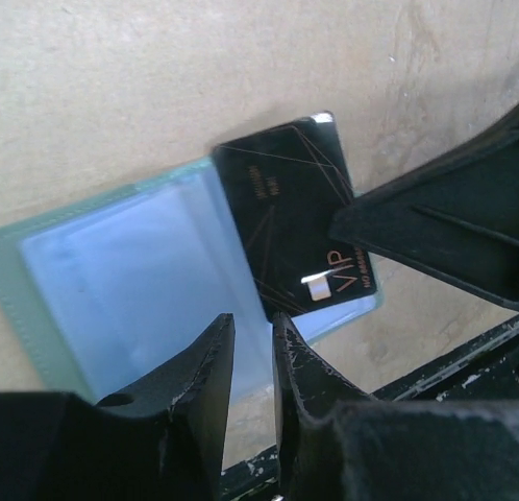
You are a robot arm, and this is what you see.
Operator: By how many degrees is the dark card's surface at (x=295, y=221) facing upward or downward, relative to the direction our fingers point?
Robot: upward by 36°
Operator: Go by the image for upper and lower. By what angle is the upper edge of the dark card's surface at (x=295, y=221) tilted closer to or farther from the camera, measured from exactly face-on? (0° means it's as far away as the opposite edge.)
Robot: closer to the camera by 8°
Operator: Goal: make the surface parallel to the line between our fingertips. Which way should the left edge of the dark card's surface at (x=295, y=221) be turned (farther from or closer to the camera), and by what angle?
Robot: turn it farther from the camera by 6°
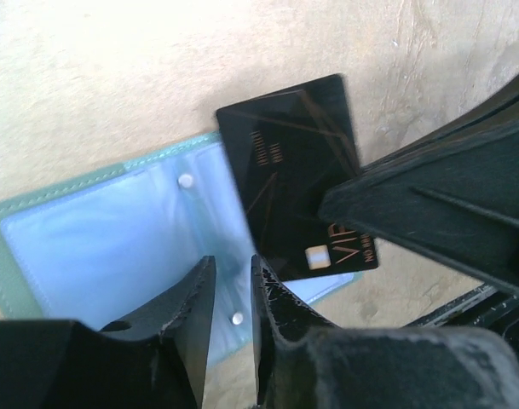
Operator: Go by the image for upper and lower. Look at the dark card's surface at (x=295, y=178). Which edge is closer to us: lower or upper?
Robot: the upper edge
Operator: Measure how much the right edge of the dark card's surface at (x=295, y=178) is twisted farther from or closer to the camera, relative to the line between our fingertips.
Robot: closer to the camera by 14°
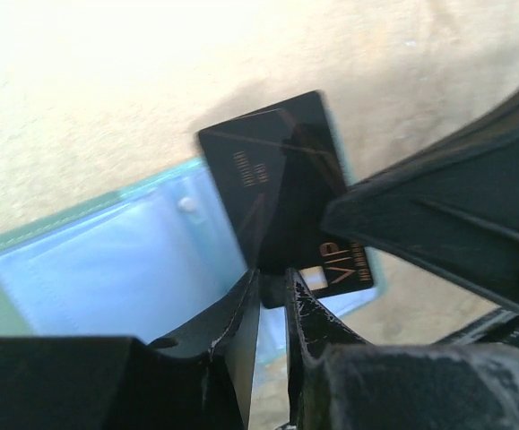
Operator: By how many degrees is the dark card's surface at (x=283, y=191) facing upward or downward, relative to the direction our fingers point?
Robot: upward by 31°
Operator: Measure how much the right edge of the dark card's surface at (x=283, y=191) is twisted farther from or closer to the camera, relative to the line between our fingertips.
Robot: closer to the camera by 6°
